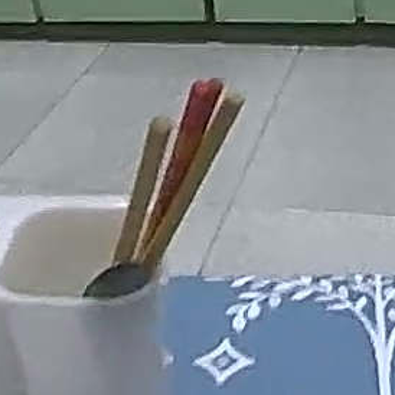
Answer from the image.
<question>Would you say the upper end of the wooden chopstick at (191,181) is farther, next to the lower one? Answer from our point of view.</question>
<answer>nope</answer>
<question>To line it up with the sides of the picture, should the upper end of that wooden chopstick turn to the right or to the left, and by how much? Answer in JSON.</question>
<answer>{"turn": "left", "degrees": 28}</answer>
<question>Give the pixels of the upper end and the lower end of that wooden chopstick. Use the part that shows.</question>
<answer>(237,94) and (145,267)</answer>
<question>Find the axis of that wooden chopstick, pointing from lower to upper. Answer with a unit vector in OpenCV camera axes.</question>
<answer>(0.37, -0.68, -0.64)</answer>
